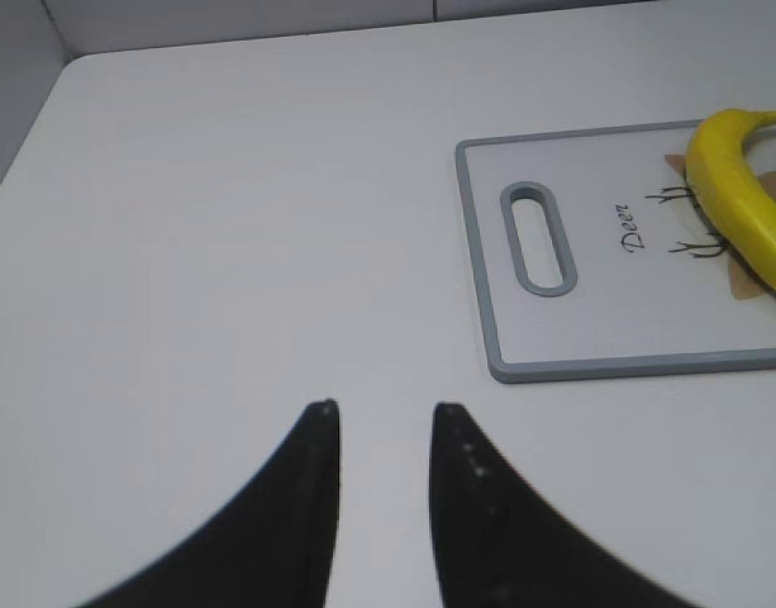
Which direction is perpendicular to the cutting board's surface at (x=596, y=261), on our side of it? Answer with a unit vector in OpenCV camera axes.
(-0.06, -0.61, -0.79)
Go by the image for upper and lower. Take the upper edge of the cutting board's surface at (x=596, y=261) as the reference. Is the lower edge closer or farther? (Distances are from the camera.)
Closer.
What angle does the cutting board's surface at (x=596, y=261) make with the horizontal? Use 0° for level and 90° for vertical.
0 deg.
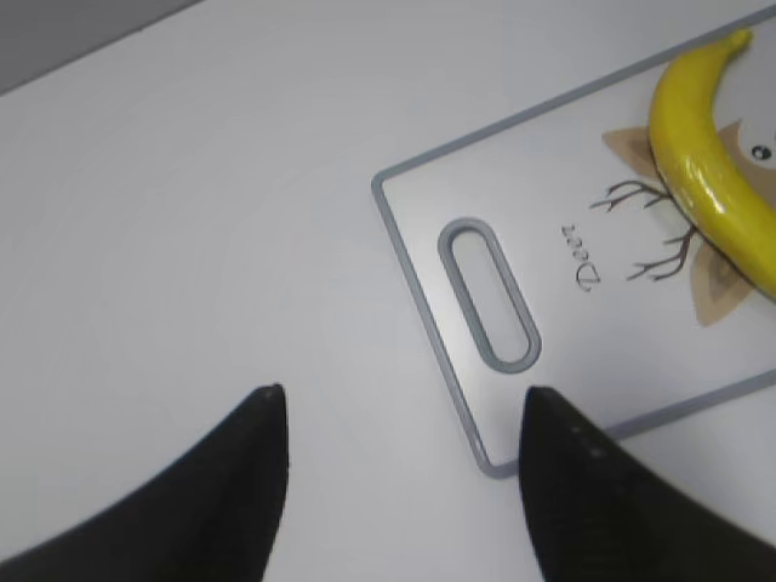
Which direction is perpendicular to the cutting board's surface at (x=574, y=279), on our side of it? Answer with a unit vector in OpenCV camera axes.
(-0.16, -0.15, -0.98)
